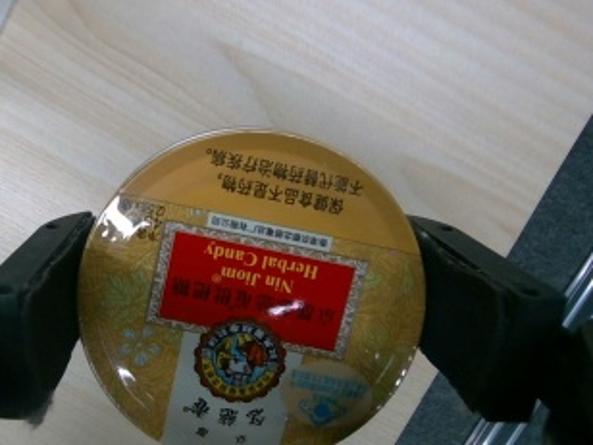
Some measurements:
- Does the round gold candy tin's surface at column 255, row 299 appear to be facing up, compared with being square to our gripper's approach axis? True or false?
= True
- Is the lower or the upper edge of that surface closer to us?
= Upper
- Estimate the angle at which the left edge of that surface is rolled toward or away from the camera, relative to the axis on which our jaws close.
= 0°
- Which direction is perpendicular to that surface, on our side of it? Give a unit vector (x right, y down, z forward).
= [0.21, 0.14, -0.97]
